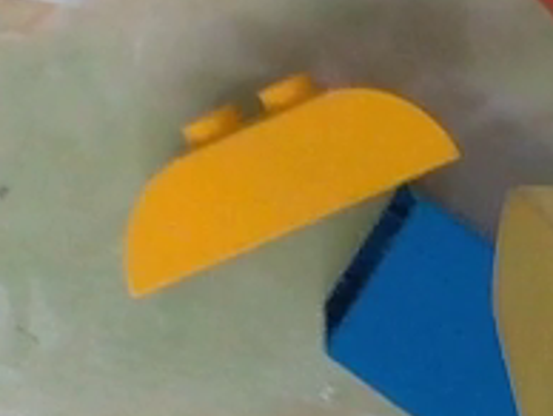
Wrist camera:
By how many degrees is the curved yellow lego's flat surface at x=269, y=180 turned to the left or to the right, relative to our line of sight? 2 deg to the left
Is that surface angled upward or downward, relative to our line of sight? Downward
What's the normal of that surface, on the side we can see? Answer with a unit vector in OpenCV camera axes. [-0.04, 0.17, -0.99]
